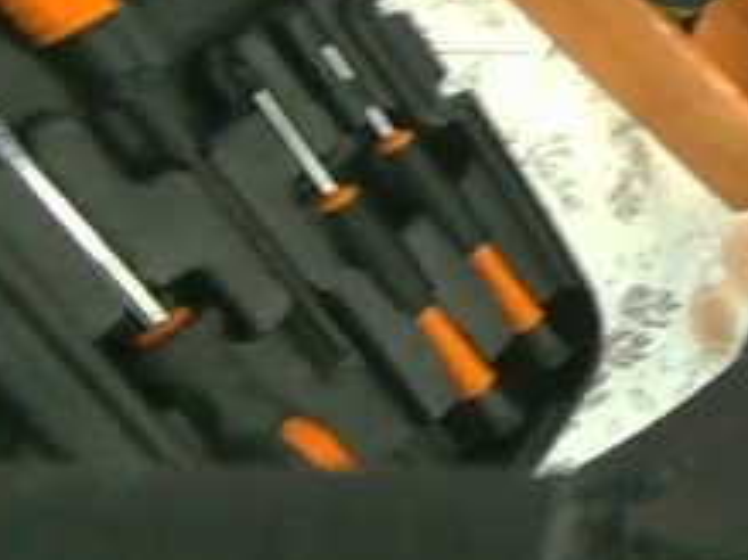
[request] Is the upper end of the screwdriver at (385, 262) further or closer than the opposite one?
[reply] closer
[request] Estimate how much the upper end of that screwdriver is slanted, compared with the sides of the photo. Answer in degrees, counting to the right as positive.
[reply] -38
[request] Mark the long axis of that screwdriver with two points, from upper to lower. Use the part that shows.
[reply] (255, 92) and (512, 426)
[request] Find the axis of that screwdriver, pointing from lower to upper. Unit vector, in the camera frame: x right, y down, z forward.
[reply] [-0.58, -0.79, -0.20]
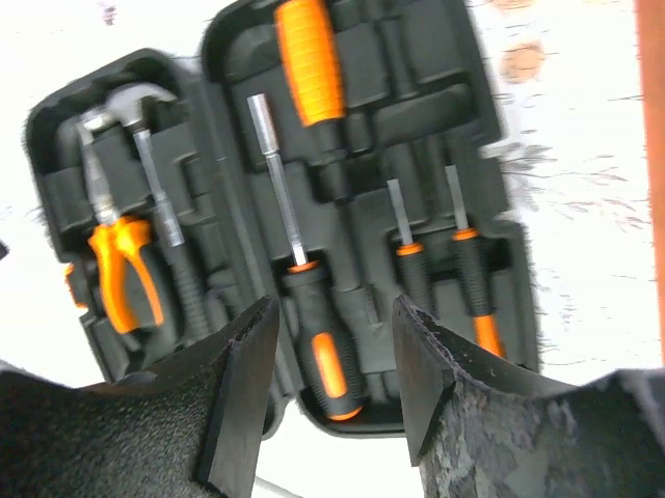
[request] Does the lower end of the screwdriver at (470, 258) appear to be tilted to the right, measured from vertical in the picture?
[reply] yes
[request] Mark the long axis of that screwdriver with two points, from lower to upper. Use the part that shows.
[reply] (492, 359) and (448, 160)
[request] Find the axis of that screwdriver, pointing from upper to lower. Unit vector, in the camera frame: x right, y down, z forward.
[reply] [0.23, 0.97, 0.03]
